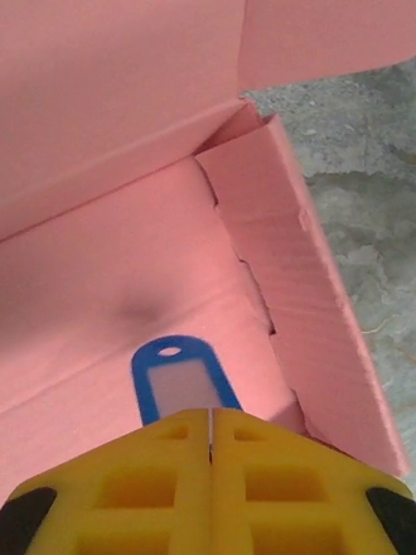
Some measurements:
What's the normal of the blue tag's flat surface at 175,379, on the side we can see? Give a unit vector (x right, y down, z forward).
x=-0.12, y=-0.90, z=-0.42
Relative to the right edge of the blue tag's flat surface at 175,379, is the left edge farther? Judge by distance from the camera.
yes
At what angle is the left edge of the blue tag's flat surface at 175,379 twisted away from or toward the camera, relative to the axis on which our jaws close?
away by 7 degrees
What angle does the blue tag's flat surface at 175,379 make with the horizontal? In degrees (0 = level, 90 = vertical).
75 degrees
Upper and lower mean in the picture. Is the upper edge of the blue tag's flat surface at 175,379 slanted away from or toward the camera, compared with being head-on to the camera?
away
